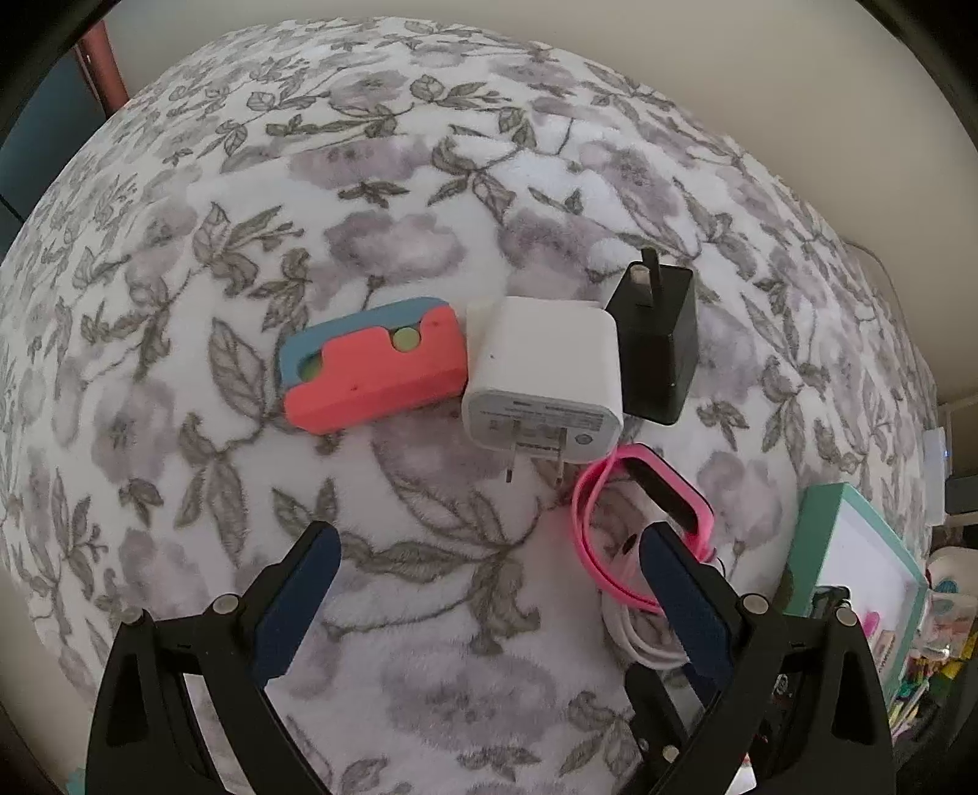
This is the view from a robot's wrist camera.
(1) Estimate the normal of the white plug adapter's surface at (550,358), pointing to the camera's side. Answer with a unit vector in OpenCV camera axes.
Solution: [0.02, -0.65, -0.76]
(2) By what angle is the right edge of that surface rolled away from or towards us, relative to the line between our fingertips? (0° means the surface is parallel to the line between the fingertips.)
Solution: 0°.
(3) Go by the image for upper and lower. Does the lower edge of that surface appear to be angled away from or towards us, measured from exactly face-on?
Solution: Towards us.
